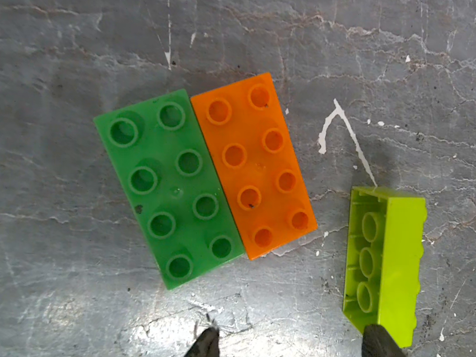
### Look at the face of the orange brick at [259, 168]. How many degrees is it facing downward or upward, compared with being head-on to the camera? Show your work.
Normal (right, down, forward): x=0.12, y=0.10, z=-0.99
Result: Down by 4°.

